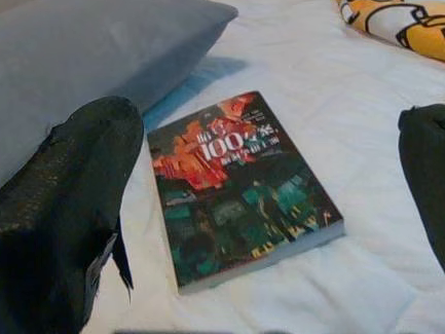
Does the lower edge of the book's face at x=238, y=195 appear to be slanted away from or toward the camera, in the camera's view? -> toward the camera
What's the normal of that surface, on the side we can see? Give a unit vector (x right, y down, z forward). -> [-0.25, -0.66, -0.71]
